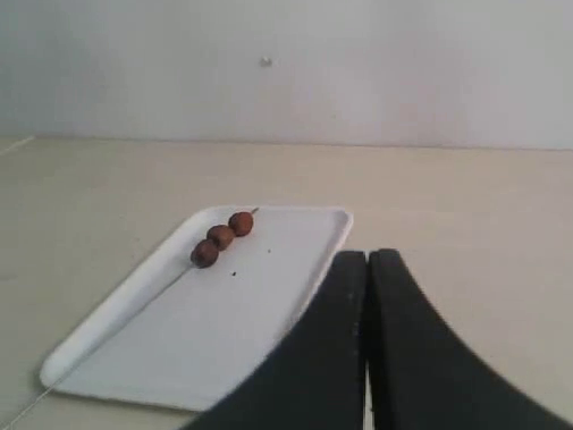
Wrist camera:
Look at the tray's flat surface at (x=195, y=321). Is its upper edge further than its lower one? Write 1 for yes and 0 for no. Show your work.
Normal (right, down, forward): [-0.16, -0.86, -0.49]
Result: 1

